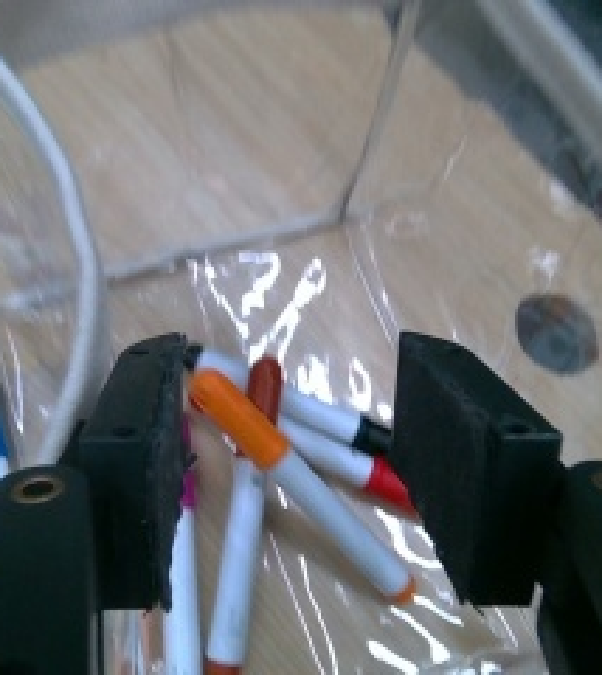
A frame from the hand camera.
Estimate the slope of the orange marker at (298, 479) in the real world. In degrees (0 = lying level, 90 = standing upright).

17 degrees

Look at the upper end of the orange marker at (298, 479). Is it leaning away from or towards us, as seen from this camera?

towards

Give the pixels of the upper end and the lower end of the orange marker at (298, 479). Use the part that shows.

(195, 375) and (411, 595)

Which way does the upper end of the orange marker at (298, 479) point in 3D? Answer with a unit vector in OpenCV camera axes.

[-0.68, -0.72, -0.16]

